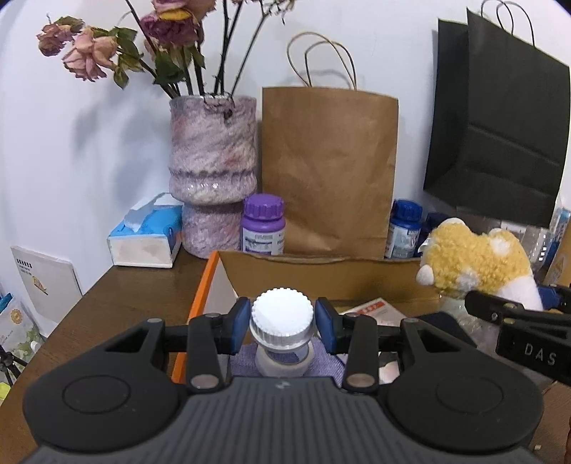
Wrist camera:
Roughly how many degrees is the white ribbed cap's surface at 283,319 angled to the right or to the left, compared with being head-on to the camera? Left by 3°.
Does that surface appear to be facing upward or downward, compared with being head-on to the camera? Up.
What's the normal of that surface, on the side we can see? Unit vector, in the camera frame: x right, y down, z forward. x=-0.03, y=-0.84, z=-0.54
